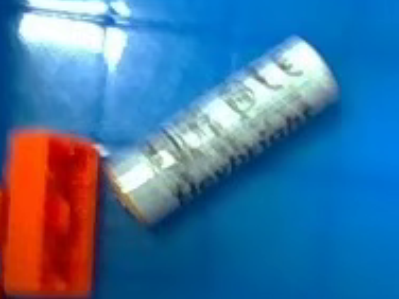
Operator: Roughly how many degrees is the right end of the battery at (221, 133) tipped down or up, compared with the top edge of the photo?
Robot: 35° up.
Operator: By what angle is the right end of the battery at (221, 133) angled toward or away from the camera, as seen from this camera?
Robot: 4° away from the camera.
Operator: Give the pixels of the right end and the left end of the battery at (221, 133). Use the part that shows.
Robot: (323, 61) and (121, 202)
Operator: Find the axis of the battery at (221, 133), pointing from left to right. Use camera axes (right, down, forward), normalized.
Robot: x=0.82, y=-0.57, z=0.04
